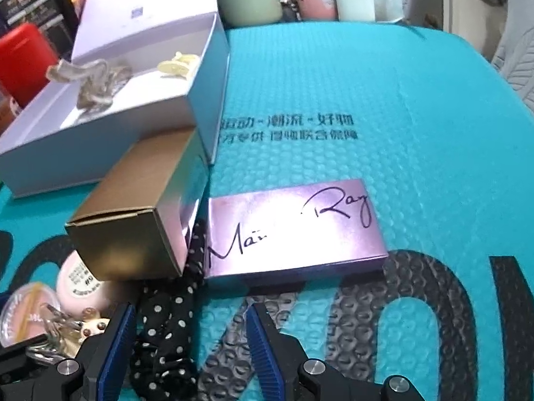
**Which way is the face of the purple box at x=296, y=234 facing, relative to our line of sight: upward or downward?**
Upward.

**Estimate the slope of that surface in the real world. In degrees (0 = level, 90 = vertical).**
2 deg.

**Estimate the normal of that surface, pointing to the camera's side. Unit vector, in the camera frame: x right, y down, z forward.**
[-0.13, -0.62, -0.77]

